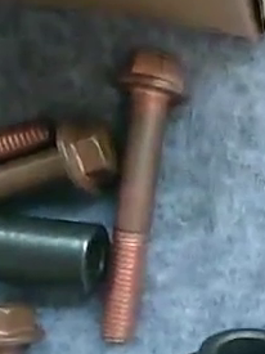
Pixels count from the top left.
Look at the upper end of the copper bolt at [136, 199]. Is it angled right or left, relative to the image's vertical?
right
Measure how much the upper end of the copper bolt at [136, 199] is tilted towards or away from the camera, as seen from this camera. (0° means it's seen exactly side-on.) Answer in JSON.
{"direction": "away", "degrees": 1}
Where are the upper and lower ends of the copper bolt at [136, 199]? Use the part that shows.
[158, 51] and [115, 343]
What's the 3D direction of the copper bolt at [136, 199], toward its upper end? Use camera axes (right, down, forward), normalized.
[0.16, -0.98, 0.06]
